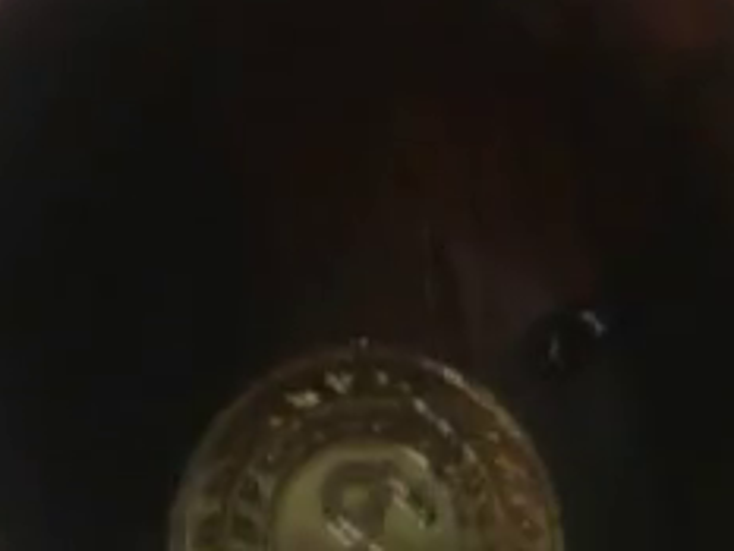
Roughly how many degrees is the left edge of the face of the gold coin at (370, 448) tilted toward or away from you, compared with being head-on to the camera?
0 deg
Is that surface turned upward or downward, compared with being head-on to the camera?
Upward
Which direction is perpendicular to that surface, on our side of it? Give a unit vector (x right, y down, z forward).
x=-0.01, y=-0.45, z=-0.89
